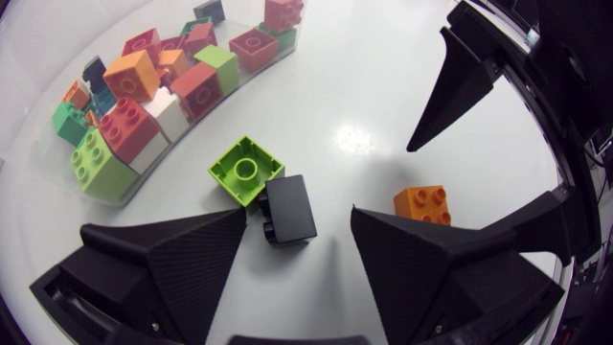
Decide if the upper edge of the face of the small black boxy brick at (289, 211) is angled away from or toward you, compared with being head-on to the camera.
Away
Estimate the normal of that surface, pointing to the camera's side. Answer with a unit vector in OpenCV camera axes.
[0.13, -0.39, -0.91]
